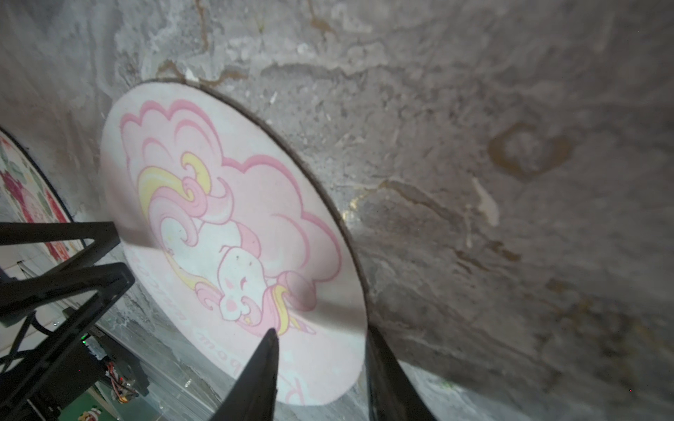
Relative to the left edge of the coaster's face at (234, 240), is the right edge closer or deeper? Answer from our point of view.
Closer

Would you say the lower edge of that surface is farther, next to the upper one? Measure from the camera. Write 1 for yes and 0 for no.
1

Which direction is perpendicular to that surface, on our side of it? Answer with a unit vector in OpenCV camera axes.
x=-0.40, y=0.40, z=-0.83

